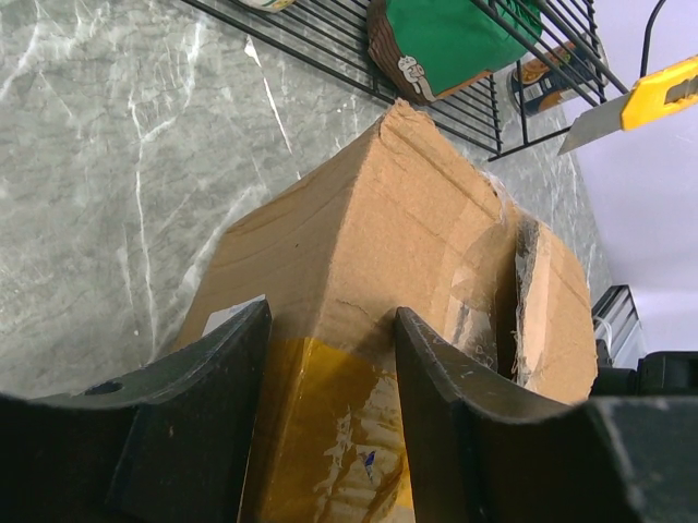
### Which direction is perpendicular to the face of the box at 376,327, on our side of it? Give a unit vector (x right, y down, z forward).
[0.62, -0.13, -0.78]

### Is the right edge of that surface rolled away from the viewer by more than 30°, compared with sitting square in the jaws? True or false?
True

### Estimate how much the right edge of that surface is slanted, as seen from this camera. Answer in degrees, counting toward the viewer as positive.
-42

